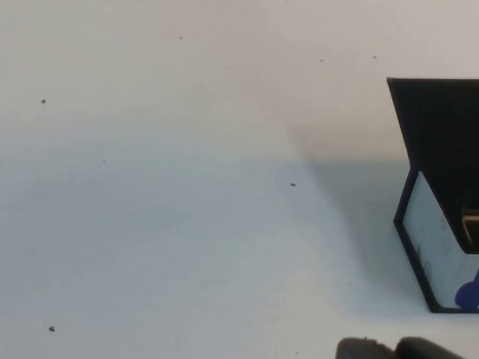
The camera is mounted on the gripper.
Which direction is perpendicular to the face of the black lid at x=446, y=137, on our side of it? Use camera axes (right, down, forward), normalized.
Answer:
(0.10, -0.65, -0.75)
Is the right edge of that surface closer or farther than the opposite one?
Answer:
farther
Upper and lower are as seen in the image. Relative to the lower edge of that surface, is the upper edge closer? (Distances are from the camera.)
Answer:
no
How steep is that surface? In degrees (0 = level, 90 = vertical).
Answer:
13 deg
